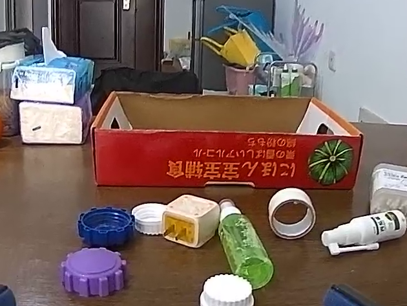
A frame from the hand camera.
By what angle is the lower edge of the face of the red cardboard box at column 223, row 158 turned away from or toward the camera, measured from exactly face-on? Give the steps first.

Normal (right, down, forward): [0.07, 0.37, -0.93]
Result: away from the camera by 22°

